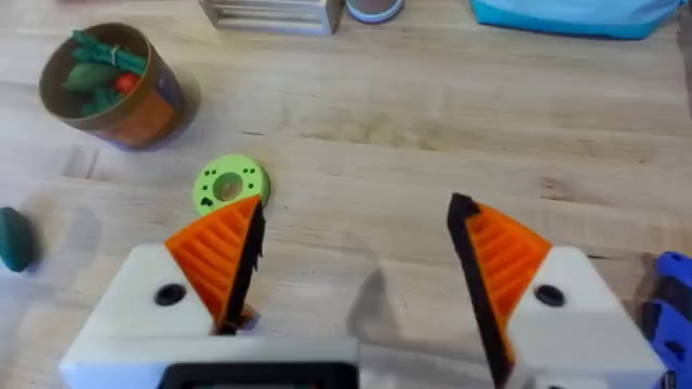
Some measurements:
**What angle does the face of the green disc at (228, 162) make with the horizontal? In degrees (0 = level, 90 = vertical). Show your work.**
Normal (right, down, forward): (-0.14, -0.34, -0.93)
Up: (-0.14, -0.33, -0.93)
Result: 0 deg.

